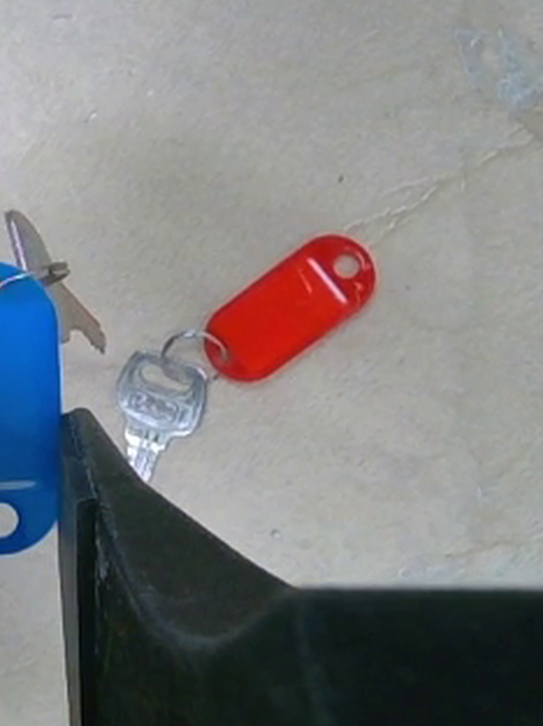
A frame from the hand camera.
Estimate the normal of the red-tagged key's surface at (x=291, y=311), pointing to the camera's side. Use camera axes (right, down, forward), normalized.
(-0.01, 0.04, -1.00)
